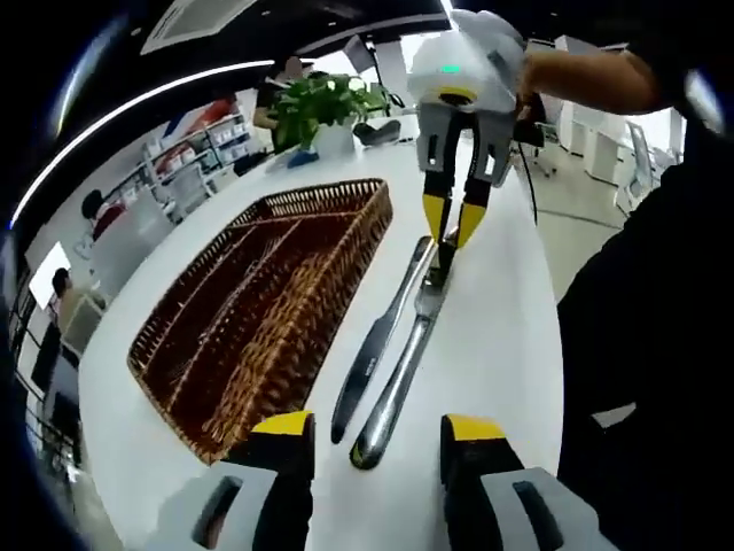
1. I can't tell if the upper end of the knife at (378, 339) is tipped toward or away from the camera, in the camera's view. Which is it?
Away.
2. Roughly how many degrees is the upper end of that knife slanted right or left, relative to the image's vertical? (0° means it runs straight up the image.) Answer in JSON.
{"direction": "right", "degrees": 27}
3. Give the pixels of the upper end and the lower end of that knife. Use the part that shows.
(429, 236) and (326, 439)
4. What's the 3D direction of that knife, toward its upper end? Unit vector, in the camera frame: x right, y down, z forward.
x=0.43, y=-0.67, z=0.60
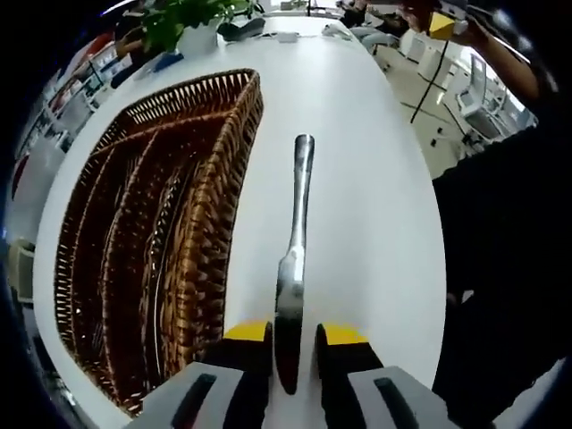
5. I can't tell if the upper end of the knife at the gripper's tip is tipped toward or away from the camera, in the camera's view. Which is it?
Away.
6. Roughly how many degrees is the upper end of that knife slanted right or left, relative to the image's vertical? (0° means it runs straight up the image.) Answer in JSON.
{"direction": "right", "degrees": 6}
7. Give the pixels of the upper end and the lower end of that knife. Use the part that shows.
(307, 134) and (282, 393)
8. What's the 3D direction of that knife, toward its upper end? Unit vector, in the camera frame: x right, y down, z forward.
x=0.11, y=-0.88, z=0.47
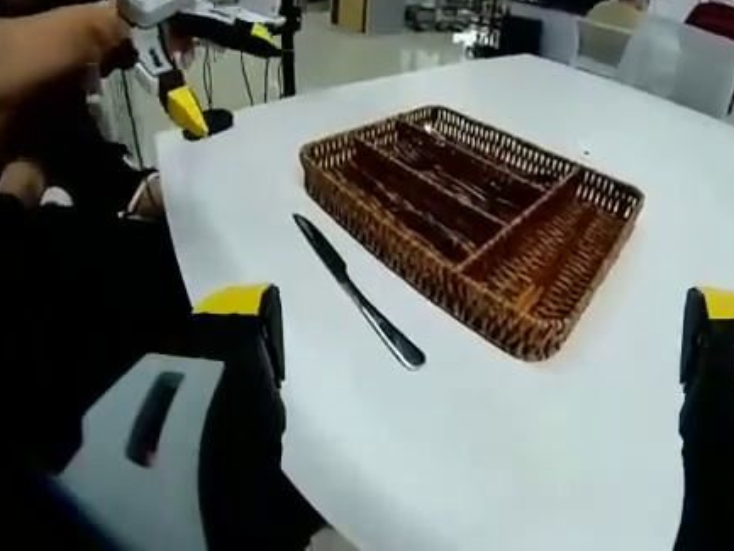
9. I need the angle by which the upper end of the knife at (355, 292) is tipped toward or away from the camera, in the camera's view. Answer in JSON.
{"direction": "away", "degrees": 38}
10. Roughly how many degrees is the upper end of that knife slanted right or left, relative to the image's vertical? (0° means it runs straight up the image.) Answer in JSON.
{"direction": "left", "degrees": 38}
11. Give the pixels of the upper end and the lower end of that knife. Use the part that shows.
(298, 211) and (420, 366)
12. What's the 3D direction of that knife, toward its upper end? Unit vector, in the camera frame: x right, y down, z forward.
x=-0.51, y=-0.62, z=0.59
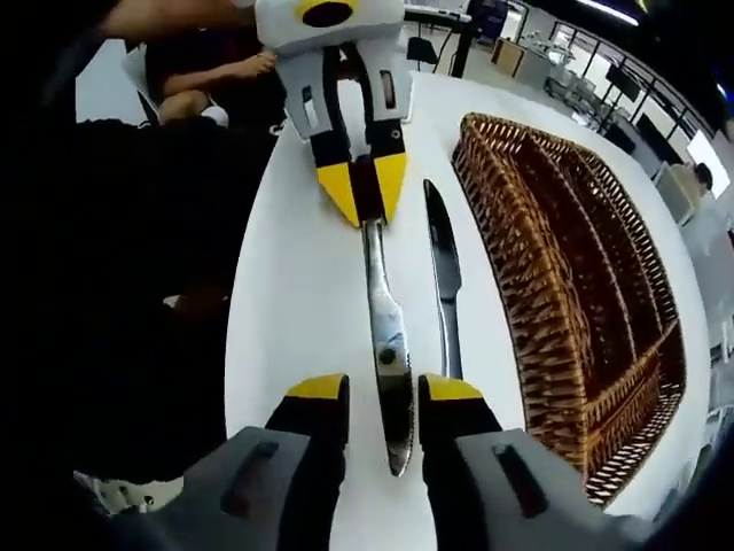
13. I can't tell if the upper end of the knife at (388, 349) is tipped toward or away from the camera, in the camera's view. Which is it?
Away.
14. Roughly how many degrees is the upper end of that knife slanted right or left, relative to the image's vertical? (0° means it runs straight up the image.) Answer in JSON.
{"direction": "left", "degrees": 9}
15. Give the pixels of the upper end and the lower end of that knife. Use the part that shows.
(369, 220) and (408, 474)
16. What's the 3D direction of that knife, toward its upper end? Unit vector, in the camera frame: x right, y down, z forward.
x=-0.11, y=-0.89, z=0.44
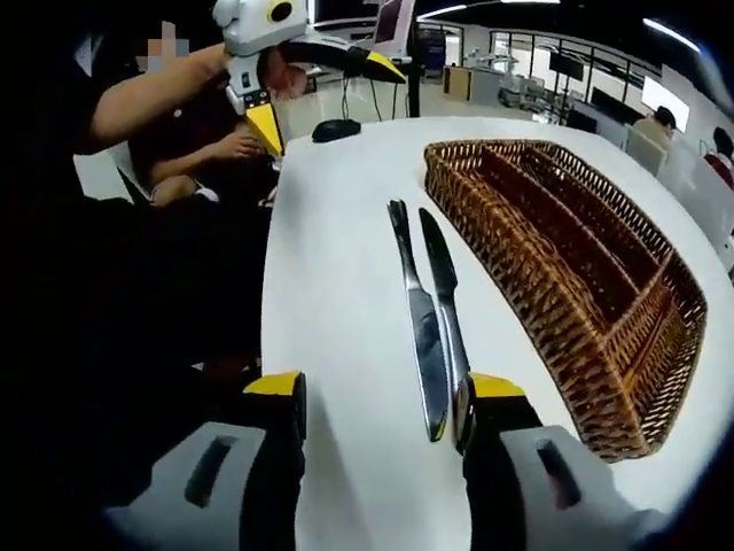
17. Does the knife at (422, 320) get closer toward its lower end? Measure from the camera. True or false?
True.
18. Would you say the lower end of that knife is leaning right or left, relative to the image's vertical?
Right.
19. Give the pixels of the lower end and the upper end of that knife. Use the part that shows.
(443, 440) and (394, 200)
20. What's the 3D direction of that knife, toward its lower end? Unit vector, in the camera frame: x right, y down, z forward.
x=0.05, y=0.77, z=-0.64
